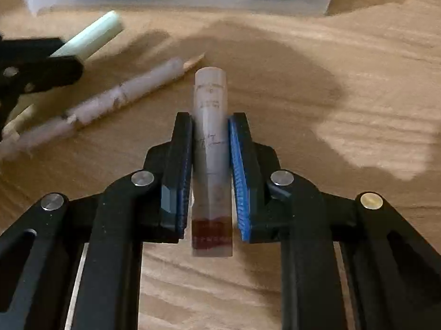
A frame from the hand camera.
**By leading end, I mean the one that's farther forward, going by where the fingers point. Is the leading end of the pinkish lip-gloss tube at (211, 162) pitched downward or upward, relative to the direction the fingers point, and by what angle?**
Upward by 36°

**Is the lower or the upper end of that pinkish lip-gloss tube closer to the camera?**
The lower end

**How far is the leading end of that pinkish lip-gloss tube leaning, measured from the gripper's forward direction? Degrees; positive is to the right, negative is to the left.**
-1

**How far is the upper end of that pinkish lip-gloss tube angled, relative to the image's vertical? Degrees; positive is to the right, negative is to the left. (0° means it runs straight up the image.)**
-1

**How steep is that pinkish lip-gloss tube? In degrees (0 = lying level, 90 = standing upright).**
3°

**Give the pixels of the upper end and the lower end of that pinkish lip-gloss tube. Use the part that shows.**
(209, 66) and (213, 257)

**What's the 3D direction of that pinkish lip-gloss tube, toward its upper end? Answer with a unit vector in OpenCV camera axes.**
x=-0.04, y=-0.95, z=0.30

